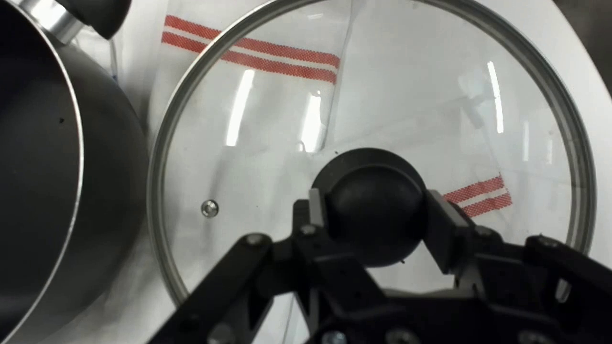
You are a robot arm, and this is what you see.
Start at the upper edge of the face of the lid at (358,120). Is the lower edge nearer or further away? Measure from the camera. Nearer.
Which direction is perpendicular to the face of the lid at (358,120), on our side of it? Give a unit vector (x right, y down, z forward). (-0.01, -0.10, -0.99)
